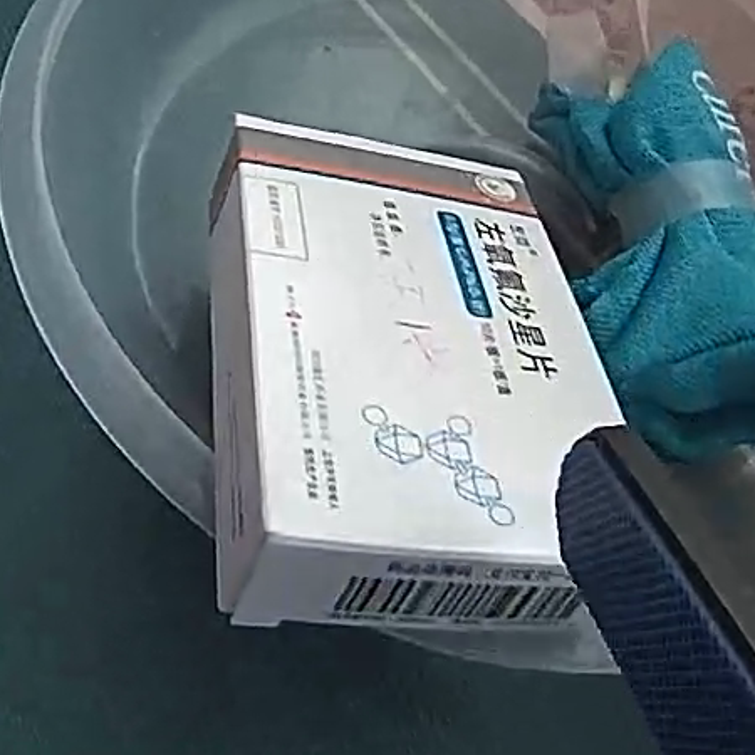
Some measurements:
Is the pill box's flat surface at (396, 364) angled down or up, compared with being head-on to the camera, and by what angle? up by 42°
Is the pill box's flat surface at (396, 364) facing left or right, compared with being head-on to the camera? right
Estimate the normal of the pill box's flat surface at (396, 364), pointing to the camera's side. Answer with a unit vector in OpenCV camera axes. x=0.33, y=-0.62, z=-0.71
